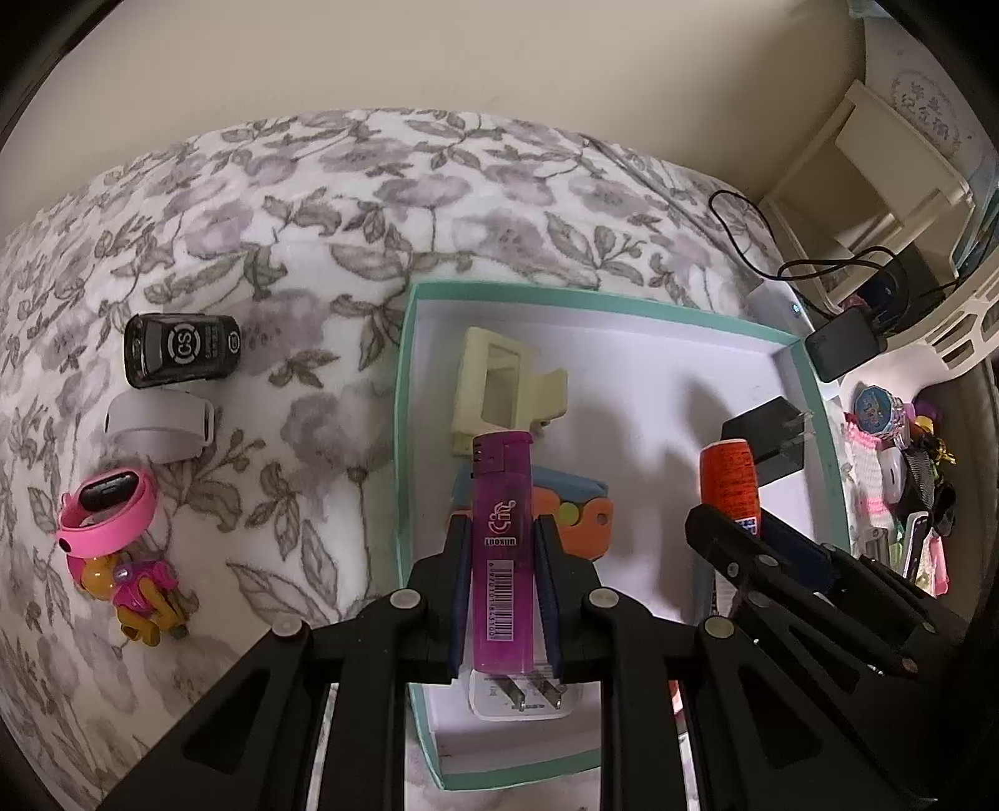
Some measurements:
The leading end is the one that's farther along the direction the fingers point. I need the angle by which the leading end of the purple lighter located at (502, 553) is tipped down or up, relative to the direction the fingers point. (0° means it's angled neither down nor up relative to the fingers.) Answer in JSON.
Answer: {"direction": "up", "degrees": 56}
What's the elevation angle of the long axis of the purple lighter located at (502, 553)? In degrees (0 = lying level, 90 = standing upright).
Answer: 0 degrees
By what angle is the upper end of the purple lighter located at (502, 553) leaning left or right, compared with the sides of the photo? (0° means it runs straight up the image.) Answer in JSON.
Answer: {"direction": "none", "degrees": 0}
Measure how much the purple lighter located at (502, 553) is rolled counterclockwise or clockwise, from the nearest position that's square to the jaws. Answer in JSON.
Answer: {"direction": "none", "degrees": 0}
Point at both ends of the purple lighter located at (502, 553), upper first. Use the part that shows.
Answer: (503, 431) and (502, 674)
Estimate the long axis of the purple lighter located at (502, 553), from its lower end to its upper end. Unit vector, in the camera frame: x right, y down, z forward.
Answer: (0.00, -0.92, 0.38)
